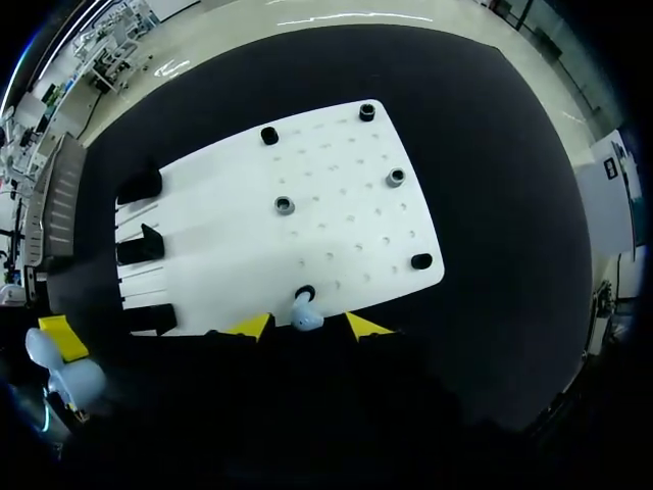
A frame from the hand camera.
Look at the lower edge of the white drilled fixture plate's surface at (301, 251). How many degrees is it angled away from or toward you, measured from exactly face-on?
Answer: toward by 4 degrees
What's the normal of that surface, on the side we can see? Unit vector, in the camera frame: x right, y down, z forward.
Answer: x=-0.02, y=-0.09, z=-1.00
